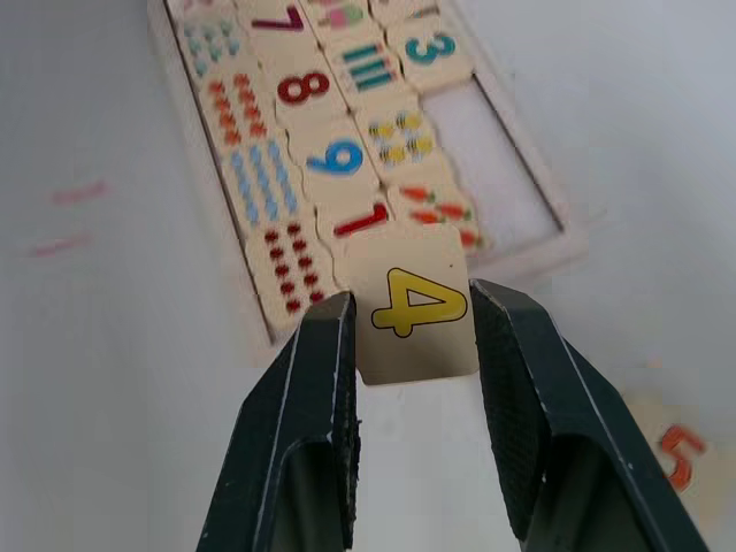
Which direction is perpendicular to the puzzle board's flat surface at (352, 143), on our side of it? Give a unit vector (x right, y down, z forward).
[0.00, -0.30, -0.96]
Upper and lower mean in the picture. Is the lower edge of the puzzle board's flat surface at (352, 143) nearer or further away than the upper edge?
Nearer
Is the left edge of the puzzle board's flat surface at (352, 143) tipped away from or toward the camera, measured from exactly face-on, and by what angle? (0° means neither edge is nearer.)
2 degrees away from the camera
